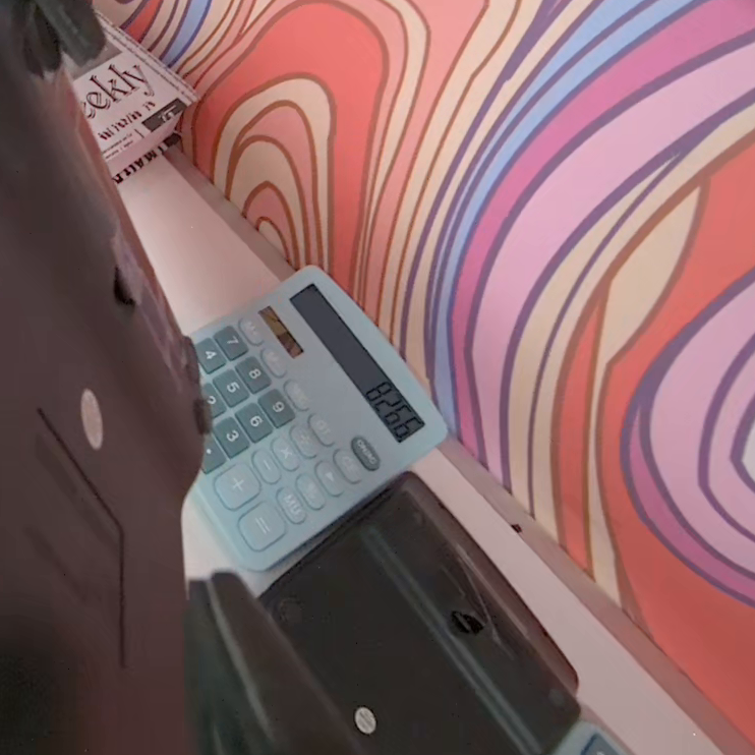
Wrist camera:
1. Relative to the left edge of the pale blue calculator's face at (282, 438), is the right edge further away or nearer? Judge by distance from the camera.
Further away.
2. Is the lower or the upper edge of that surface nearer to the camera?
The lower edge.
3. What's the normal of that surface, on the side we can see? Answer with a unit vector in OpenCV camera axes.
(0.46, -0.40, -0.79)
